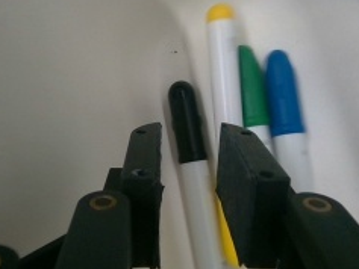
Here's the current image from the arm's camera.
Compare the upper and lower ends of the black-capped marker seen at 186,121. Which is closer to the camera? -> Lower.
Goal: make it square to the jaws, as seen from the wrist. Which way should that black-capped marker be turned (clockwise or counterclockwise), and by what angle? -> Turn it 10 deg CW.
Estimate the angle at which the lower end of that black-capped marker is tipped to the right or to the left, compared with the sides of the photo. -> 10 deg right.
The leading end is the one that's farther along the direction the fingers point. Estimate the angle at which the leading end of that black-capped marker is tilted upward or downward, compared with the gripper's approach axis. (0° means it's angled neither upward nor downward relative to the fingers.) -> 59 deg up.
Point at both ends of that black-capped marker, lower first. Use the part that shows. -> 193,161 and 179,81
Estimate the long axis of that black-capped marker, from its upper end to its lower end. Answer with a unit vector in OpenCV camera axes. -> [0.16, 0.97, -0.19]
